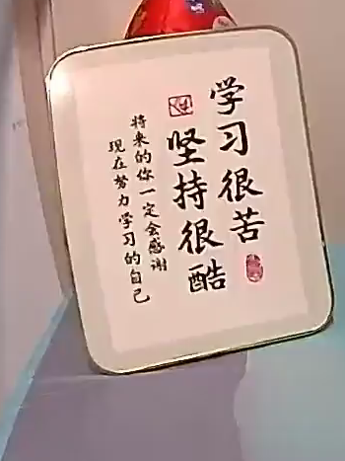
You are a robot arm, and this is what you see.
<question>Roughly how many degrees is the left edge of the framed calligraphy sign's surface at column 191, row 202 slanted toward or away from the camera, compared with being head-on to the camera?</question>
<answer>4° toward the camera.</answer>
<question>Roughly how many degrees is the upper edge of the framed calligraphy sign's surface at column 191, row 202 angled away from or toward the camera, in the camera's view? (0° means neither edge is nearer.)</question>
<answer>5° away from the camera.</answer>
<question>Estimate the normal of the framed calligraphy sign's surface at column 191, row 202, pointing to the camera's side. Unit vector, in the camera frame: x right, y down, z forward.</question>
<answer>x=0.04, y=-0.04, z=-1.00</answer>
